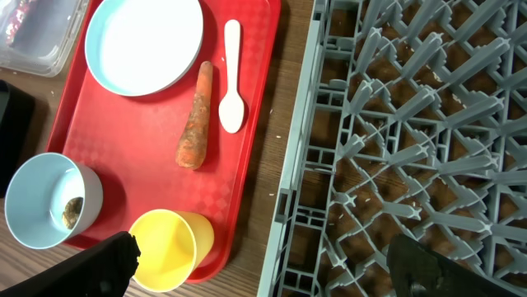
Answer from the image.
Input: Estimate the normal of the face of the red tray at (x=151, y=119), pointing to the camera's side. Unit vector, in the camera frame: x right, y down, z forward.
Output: [-0.18, -0.16, -0.97]
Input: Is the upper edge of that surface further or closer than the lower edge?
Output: further
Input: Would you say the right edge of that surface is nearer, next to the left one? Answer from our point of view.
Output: yes
